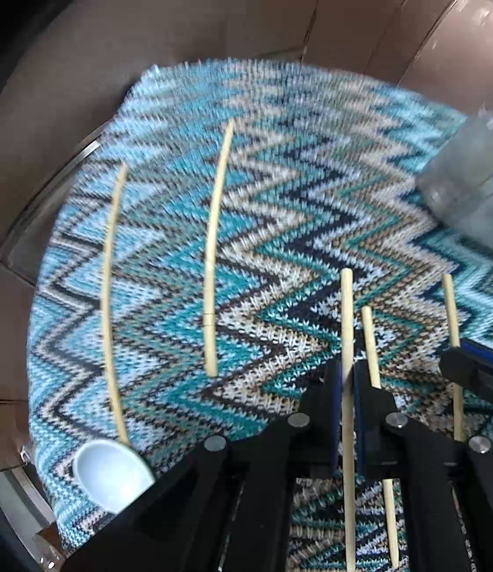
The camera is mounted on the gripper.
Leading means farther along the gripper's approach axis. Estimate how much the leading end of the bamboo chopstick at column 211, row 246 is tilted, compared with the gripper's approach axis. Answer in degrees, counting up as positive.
60
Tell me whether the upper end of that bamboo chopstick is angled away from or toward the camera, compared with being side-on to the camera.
away
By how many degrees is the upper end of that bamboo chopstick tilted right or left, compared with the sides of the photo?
right by 5 deg
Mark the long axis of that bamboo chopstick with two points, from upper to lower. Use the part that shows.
column 232, row 119 and column 211, row 376
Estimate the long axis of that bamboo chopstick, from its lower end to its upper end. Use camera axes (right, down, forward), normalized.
[-0.02, -0.95, 0.31]
